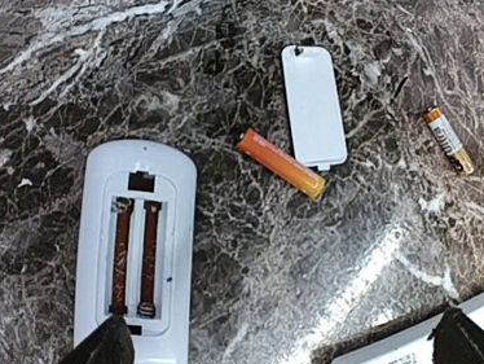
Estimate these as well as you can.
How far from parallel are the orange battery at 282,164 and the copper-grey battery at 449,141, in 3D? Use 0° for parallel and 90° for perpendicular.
23 deg
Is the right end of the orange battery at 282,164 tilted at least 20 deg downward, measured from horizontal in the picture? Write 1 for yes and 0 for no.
1
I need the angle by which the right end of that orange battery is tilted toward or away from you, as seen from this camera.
away from me by 12 deg
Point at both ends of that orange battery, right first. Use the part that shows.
322,191 and 243,137
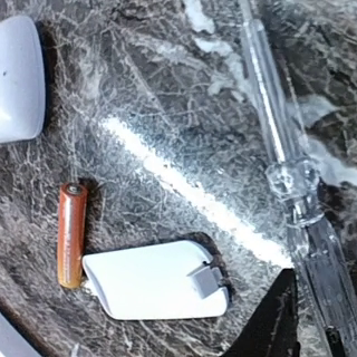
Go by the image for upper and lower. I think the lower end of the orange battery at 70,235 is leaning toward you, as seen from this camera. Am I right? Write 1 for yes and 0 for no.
0
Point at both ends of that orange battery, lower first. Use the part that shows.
69,288 and 74,183
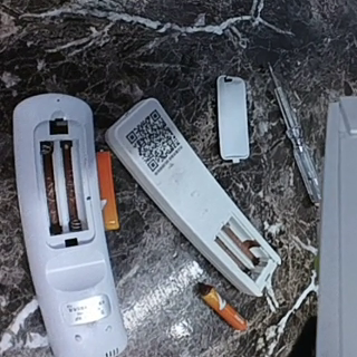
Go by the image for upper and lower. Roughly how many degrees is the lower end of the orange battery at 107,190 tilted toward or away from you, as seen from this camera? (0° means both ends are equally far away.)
away from me by 2 deg
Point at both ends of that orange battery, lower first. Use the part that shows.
113,229 and 103,151
